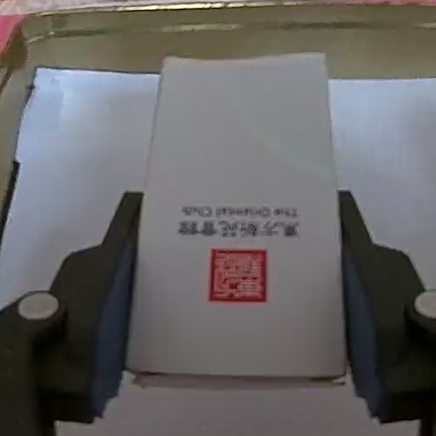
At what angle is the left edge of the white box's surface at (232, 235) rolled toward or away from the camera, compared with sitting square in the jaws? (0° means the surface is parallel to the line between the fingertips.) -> 2° away
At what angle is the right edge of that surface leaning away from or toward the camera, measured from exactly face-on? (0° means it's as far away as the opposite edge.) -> 1° toward
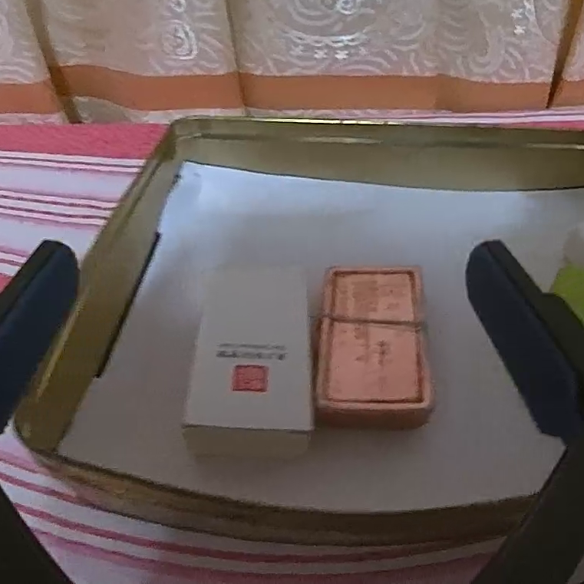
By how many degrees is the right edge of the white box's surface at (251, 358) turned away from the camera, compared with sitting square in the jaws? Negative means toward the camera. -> -1
